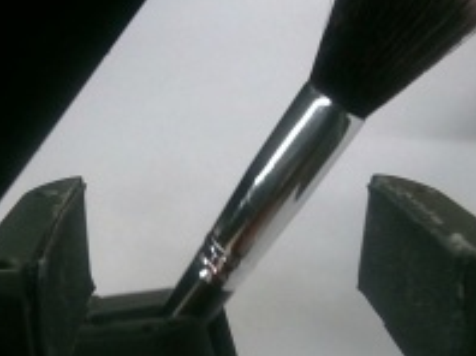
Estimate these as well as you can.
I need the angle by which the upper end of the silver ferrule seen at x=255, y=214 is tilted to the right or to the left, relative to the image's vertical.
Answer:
right by 34°
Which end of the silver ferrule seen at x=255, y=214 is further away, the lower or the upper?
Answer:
lower
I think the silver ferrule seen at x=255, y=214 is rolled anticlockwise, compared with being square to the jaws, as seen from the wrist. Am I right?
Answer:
no
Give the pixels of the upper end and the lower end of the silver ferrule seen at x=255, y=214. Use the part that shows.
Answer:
x=333, y=101 and x=181, y=322
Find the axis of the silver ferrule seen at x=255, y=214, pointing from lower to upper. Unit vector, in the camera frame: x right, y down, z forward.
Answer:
(0.51, -0.80, -0.32)
